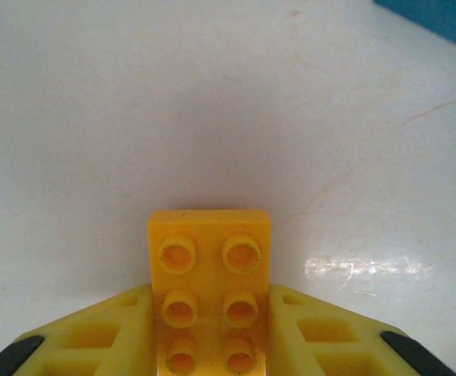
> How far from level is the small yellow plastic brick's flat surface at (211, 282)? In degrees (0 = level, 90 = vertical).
4 degrees
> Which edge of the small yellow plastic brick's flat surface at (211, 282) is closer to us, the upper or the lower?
the upper edge
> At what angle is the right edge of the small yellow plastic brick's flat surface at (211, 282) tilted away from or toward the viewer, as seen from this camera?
1 degree away from the viewer
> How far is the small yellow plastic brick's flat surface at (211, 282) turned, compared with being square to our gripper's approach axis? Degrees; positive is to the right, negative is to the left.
1
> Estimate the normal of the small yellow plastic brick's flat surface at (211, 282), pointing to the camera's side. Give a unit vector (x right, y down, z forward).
(0.07, 0.20, -0.98)
